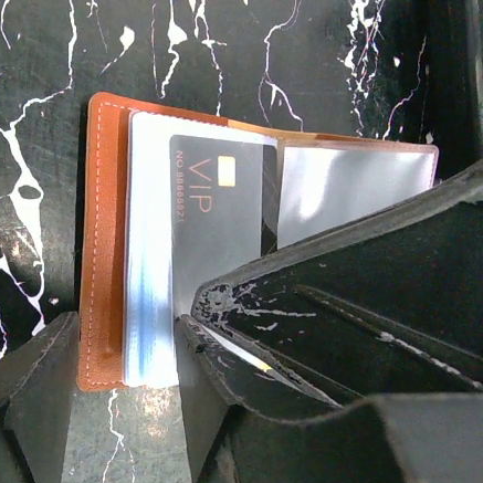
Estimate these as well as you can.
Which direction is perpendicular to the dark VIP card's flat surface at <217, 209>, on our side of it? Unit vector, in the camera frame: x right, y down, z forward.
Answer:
(0.62, 0.02, -0.78)
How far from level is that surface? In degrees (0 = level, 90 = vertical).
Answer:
3°
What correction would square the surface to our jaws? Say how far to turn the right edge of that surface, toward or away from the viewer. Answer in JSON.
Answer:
{"turn": "toward", "degrees": 24}
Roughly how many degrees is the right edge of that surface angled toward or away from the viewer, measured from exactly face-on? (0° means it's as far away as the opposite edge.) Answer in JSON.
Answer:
{"direction": "away", "degrees": 35}
